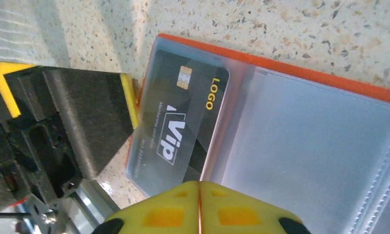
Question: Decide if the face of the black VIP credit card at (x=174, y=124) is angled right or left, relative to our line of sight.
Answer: left

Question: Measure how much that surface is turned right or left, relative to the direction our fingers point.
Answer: 41° left

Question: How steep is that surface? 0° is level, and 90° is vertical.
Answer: 1°

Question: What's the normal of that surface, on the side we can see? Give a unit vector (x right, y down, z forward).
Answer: x=-0.63, y=0.04, z=-0.78

